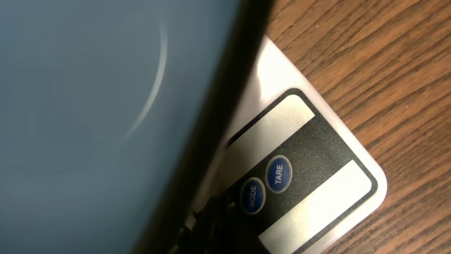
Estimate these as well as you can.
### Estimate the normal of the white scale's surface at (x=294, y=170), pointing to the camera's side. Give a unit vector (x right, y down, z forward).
[-0.06, 0.03, -1.00]

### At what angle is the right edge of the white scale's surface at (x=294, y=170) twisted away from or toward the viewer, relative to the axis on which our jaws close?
3° toward the viewer

